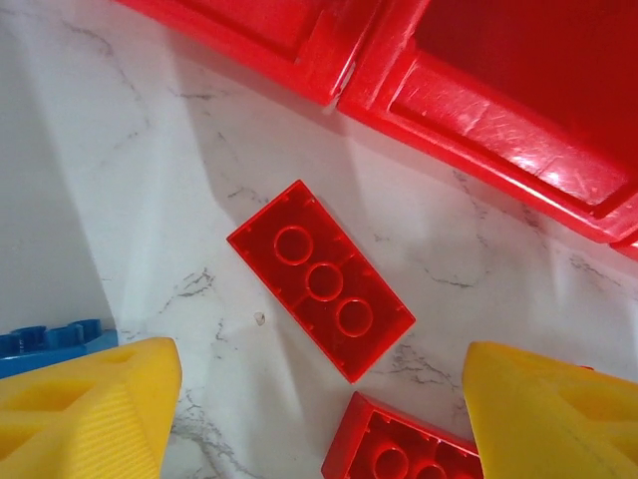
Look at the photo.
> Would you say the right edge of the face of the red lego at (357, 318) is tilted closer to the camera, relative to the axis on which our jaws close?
No.
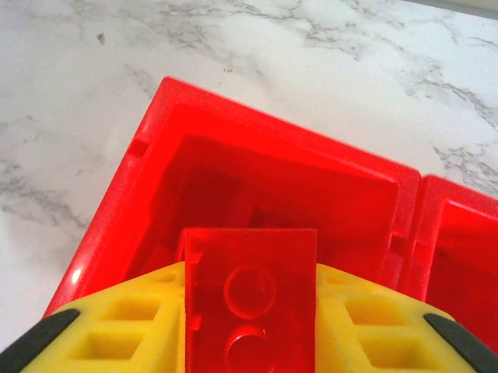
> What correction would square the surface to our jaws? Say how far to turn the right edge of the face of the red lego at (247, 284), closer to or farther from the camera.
0 degrees.
